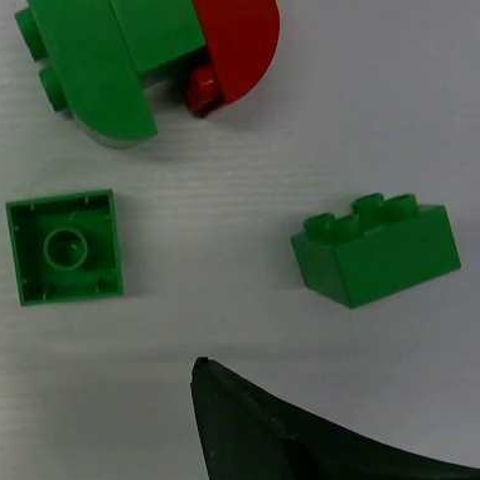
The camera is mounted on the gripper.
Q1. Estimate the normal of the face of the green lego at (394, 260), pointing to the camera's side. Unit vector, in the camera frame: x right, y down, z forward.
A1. x=0.24, y=0.11, z=-0.96

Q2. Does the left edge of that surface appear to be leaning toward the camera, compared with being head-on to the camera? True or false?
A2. True.

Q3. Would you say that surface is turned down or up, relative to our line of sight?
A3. Down.

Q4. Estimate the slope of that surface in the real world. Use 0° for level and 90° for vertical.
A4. 2°.

